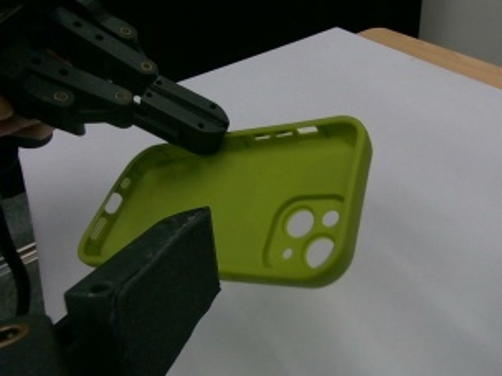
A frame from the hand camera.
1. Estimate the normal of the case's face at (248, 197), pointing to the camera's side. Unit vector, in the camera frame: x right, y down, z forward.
x=-0.57, y=-0.52, z=-0.64
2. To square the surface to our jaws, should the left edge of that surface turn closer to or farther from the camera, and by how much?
Turn it closer to the camera by 23 degrees
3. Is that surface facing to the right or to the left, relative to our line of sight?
Left
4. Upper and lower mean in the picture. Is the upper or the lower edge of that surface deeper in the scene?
Upper
